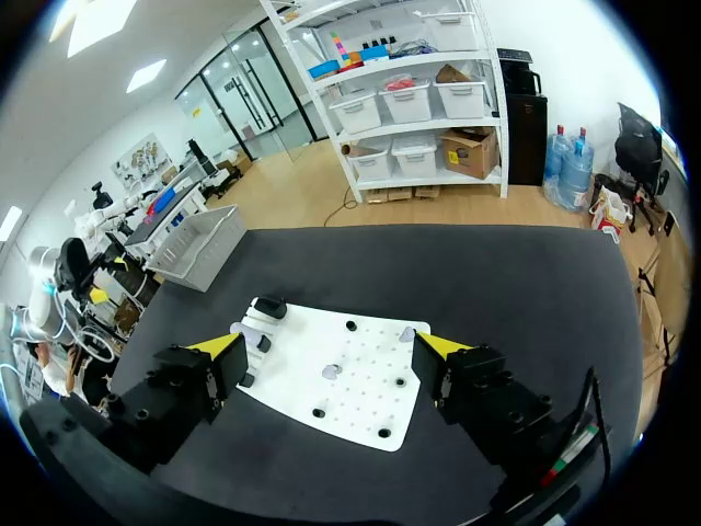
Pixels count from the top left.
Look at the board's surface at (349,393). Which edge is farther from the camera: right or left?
Left.
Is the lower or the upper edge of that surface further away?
Upper.
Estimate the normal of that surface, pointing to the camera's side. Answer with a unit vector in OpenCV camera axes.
x=-0.32, y=-0.63, z=-0.71
